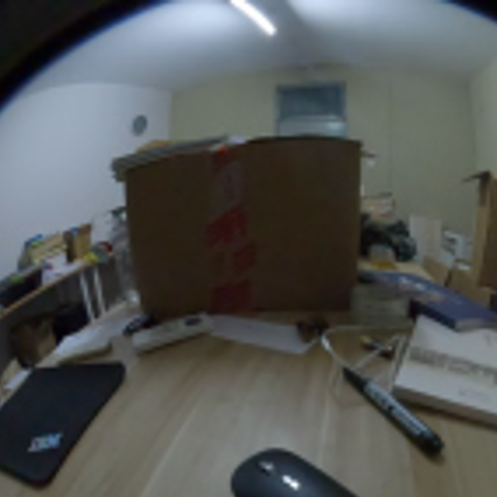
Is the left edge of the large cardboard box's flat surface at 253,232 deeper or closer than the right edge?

Deeper.

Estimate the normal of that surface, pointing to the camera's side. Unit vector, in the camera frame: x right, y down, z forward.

[-0.18, 0.16, -0.97]

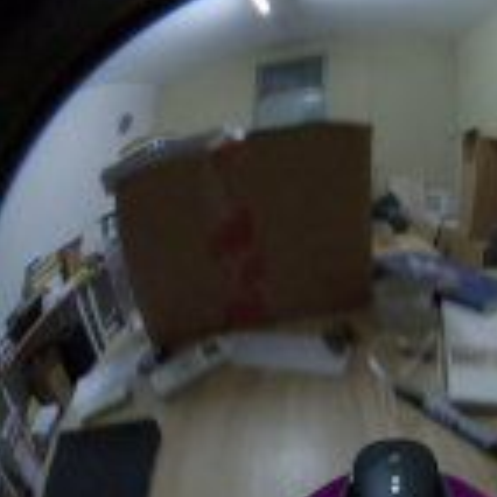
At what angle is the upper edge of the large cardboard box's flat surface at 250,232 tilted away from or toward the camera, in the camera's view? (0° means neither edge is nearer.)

11° toward.

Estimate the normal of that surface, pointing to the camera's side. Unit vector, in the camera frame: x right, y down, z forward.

[-0.10, 0.24, -0.97]

